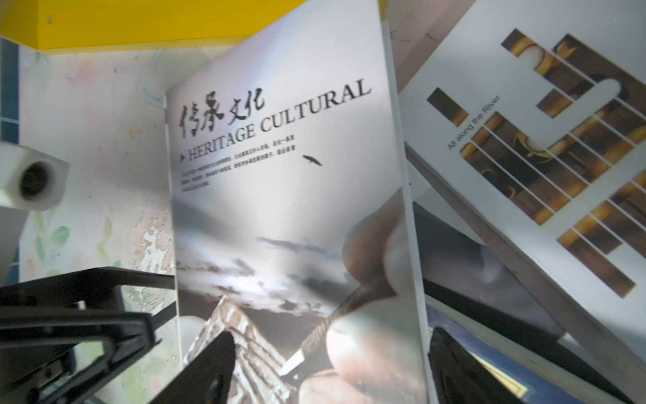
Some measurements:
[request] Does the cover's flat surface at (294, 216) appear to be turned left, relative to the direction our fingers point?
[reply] Yes
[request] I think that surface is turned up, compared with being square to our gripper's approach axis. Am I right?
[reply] Yes
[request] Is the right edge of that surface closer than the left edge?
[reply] Yes
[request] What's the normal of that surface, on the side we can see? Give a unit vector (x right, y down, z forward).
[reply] x=-0.45, y=-0.02, z=-0.89
